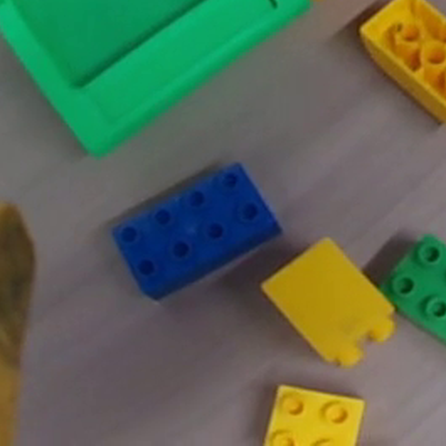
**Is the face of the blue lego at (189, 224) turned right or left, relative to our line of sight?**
left

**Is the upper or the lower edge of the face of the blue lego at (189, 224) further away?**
upper

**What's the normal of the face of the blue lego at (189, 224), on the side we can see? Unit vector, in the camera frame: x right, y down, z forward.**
[-0.21, -0.25, -0.95]

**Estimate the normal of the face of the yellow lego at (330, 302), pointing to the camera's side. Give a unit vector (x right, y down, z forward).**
[-0.21, -0.26, -0.94]

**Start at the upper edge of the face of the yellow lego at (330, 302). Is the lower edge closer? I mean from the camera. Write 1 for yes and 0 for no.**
1

